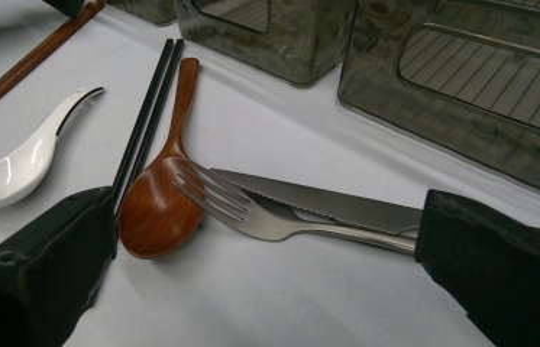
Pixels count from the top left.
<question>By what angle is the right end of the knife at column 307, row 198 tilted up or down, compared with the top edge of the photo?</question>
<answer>down by 15°</answer>
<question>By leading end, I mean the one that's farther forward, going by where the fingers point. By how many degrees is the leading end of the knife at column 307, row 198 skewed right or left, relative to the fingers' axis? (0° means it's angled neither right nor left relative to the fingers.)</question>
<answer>left by 68°</answer>
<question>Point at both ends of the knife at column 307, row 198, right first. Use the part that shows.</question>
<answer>column 418, row 227 and column 211, row 172</answer>
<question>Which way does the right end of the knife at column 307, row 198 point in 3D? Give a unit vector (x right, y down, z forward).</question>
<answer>x=0.95, y=0.24, z=-0.20</answer>
